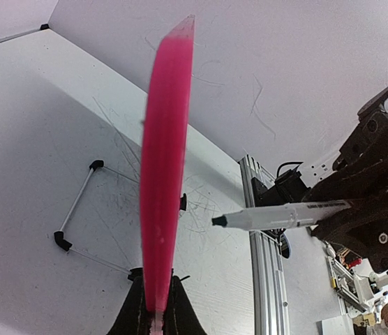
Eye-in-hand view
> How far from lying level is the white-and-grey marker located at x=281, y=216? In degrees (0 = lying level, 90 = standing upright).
26 degrees
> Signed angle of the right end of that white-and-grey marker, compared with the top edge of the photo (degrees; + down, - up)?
-8
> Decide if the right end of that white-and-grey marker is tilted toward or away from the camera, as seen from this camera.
away from the camera
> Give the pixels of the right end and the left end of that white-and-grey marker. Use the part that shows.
x=351, y=205 and x=212, y=223
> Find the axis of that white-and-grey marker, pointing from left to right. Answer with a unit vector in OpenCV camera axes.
[0.94, 0.01, 0.33]
